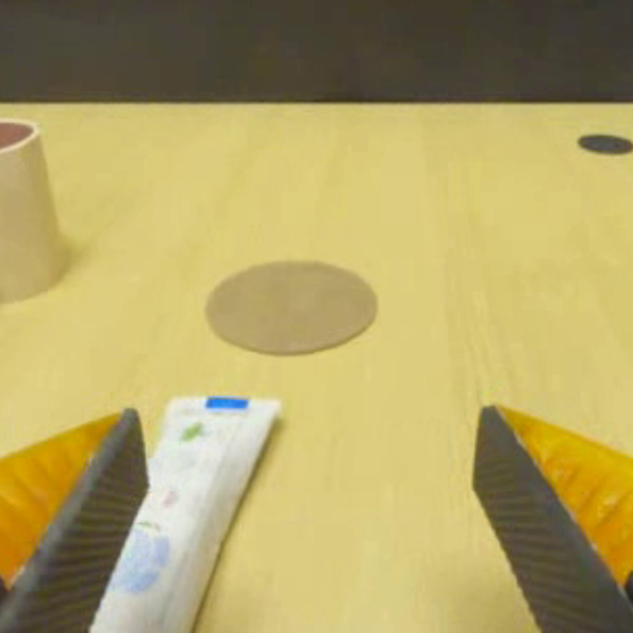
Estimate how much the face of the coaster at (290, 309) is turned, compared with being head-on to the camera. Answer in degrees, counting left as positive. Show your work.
Normal (right, down, forward): [-0.04, -0.79, -0.61]
Result: 6
